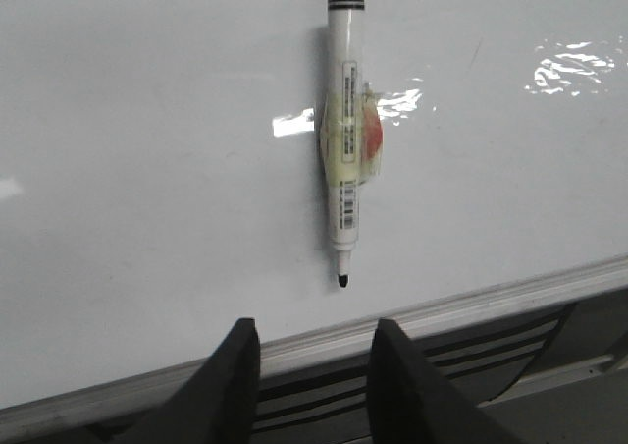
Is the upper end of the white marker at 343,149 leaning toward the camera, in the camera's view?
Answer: Yes
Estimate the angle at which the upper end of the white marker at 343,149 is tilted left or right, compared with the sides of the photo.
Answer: 0 degrees
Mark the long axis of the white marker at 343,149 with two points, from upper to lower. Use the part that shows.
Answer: 344,0 and 342,286
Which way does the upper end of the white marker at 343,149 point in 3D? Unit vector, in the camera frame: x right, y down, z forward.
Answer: [-0.02, -0.93, -0.36]
